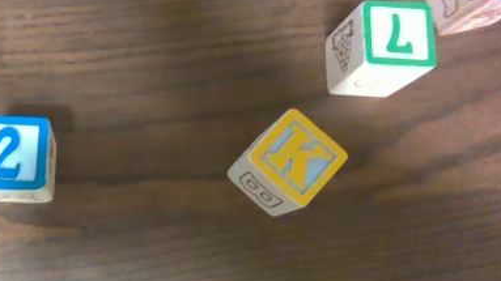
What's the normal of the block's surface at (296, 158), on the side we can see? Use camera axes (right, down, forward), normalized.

x=0.29, y=-0.27, z=-0.92

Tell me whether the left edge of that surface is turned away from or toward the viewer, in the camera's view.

toward the viewer

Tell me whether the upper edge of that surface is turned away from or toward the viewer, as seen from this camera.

away from the viewer

